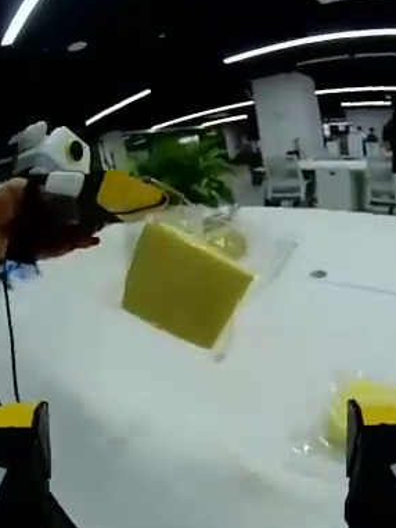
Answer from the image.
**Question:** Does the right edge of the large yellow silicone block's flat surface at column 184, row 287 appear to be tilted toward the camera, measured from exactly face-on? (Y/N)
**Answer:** Y

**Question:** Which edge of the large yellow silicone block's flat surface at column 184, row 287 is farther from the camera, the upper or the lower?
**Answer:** Lower.

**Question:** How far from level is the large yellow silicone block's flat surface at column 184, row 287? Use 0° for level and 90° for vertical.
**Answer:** 76°.

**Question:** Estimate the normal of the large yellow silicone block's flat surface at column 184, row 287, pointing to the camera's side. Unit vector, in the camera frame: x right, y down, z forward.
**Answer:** x=-0.21, y=0.15, z=-0.97

